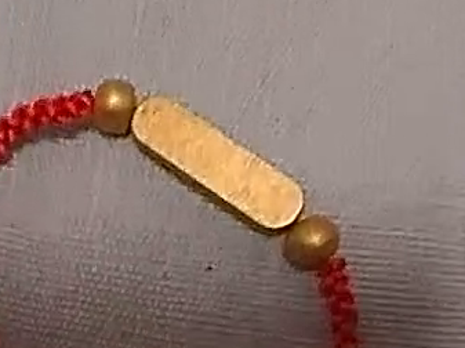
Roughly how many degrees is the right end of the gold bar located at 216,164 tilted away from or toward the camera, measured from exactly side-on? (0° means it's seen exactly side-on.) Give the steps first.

Ends: right 296,220; left 137,106
Axis, left to right (right, down, forward): x=0.80, y=0.58, z=-0.11
Result: 8° toward

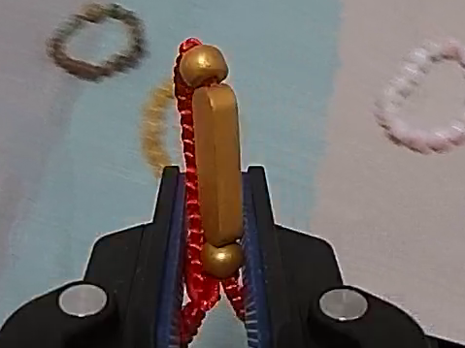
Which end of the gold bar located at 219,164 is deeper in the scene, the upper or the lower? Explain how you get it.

Ends: upper 213,83; lower 224,244
Axis, lower to upper (right, down, forward): x=-0.06, y=-0.98, z=-0.18
Result: lower

